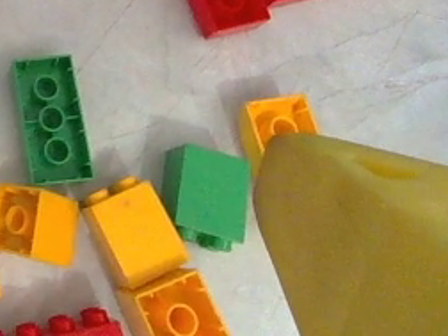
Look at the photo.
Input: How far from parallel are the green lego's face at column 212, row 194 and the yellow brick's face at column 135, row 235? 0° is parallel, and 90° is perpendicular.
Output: 4°.
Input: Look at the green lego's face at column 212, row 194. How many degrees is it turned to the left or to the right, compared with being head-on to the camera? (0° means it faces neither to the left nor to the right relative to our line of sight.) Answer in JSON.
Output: {"direction": "right", "degrees": 21}
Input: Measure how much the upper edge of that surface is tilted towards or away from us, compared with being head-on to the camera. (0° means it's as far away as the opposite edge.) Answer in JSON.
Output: {"direction": "away", "degrees": 2}
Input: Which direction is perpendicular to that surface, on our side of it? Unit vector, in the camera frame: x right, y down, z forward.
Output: [0.37, -0.06, -0.93]
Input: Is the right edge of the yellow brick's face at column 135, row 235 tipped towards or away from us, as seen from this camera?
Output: Away.
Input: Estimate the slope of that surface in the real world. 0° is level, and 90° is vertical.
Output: 1°.
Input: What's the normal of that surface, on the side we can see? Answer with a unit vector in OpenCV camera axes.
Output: [0.34, -0.12, -0.93]
